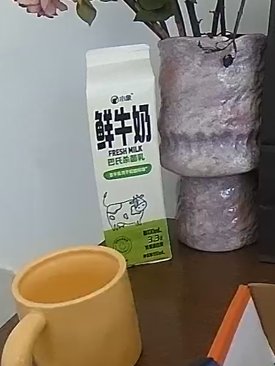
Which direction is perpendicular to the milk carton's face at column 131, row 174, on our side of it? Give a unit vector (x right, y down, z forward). x=0.09, y=0.25, z=-0.96
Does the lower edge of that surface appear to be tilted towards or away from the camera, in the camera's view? Away.
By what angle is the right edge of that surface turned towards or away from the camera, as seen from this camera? 5 degrees away.
